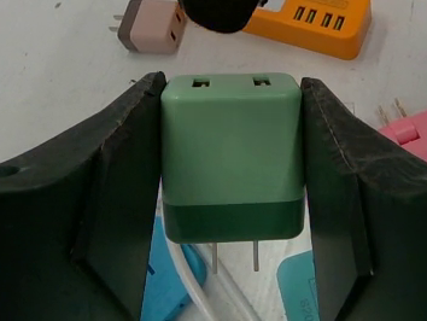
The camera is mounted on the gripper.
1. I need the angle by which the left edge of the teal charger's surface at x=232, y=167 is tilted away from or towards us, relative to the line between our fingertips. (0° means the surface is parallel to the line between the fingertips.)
towards by 2°
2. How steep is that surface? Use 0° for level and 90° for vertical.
41°
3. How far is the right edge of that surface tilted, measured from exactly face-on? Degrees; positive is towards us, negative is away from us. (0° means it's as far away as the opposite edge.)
1
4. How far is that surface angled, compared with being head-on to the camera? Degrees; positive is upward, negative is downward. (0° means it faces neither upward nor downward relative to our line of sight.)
-21
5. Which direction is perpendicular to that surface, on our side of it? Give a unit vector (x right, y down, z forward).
(-0.05, 0.35, -0.93)
